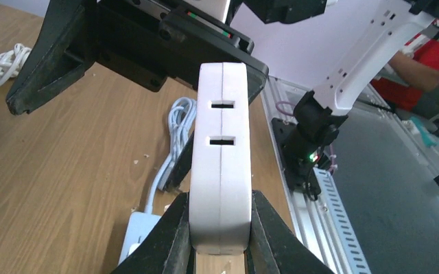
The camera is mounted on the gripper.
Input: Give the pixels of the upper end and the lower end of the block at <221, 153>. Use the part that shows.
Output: <226, 62> and <216, 254>
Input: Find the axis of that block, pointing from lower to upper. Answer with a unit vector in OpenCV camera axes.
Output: (0.05, -0.92, 0.38)
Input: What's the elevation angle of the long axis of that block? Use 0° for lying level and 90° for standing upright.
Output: 22 deg
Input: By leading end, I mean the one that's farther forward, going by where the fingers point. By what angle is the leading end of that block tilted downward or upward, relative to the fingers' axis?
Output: 37 deg up
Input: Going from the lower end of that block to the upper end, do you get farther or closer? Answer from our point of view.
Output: farther
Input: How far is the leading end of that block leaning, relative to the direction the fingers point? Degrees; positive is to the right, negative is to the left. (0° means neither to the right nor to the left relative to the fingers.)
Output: 5
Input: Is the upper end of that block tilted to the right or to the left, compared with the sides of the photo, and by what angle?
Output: 3 deg right
